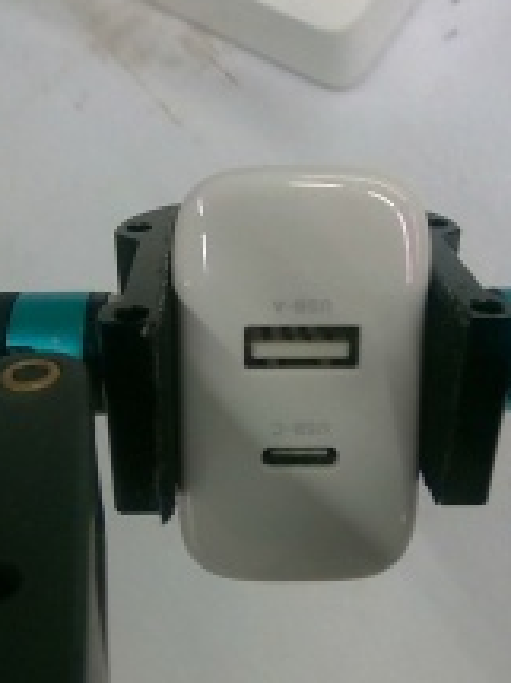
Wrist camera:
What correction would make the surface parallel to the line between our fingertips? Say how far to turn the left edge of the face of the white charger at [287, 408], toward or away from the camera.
Turn it 3 degrees toward the camera
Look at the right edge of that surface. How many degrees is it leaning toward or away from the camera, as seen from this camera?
2 degrees away from the camera
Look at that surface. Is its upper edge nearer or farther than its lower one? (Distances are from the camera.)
Nearer
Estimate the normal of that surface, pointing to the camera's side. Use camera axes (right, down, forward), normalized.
[0.00, 0.24, -0.97]
